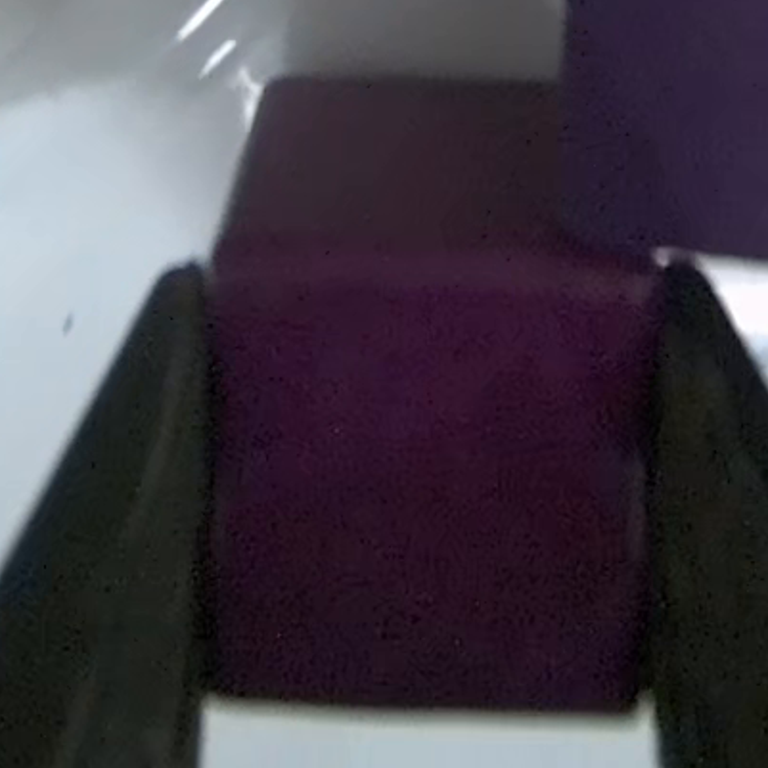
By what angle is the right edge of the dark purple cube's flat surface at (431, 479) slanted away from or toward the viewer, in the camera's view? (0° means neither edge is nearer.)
2 degrees toward
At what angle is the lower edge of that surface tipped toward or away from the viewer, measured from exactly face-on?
30 degrees away
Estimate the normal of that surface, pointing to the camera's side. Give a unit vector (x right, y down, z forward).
(-0.07, 0.46, -0.89)
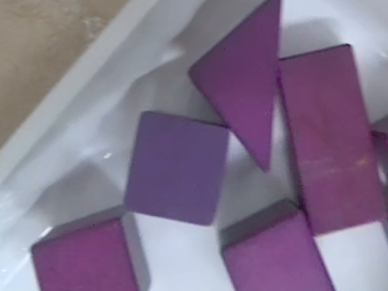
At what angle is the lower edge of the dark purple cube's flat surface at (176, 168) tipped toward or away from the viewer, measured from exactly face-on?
7 degrees away
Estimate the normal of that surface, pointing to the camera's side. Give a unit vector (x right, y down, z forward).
(-0.03, 0.09, -1.00)
